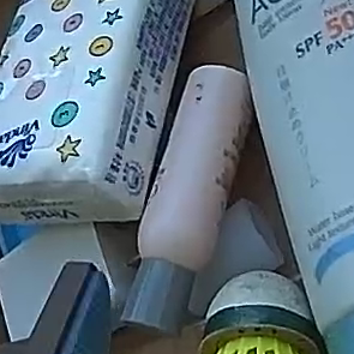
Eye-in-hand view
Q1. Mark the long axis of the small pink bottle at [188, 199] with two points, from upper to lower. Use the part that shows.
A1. [228, 67] and [149, 331]

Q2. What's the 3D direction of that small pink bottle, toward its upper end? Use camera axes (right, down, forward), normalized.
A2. x=0.29, y=-0.92, z=0.27

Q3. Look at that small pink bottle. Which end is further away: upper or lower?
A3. Upper

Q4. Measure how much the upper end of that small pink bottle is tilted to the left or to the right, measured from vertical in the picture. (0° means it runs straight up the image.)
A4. 17 degrees right

